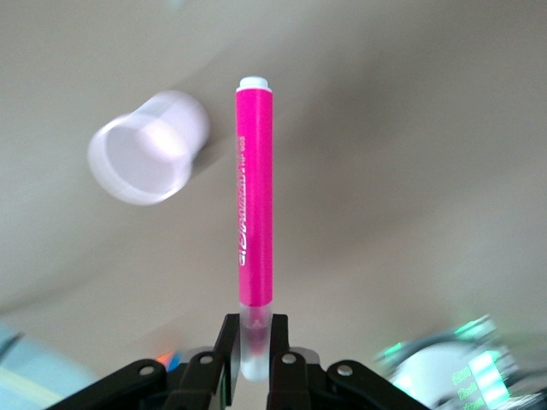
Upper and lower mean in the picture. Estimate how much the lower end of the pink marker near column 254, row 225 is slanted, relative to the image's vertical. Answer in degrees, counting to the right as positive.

1

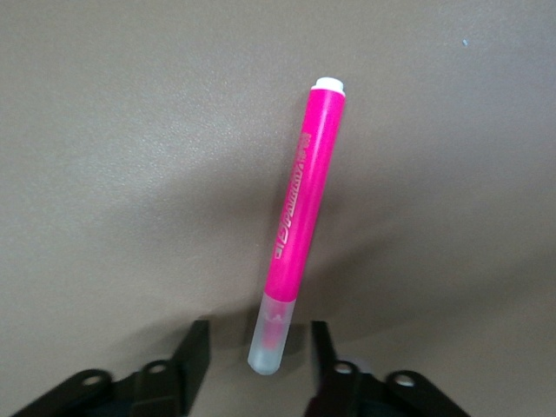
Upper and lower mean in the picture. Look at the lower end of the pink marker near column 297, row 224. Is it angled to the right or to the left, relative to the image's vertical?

left

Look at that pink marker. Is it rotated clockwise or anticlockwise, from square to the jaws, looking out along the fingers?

clockwise

